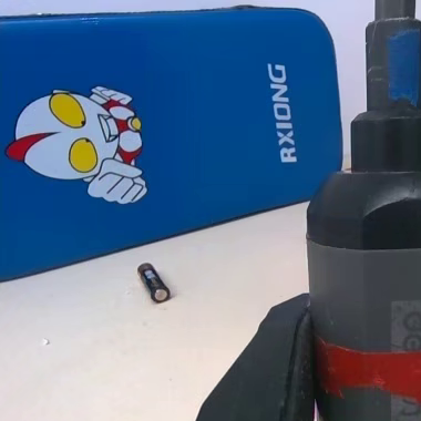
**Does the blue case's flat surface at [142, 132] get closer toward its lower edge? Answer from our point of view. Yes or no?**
no

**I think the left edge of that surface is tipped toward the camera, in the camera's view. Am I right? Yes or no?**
yes

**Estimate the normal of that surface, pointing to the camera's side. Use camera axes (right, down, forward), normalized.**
[0.31, 0.29, -0.90]

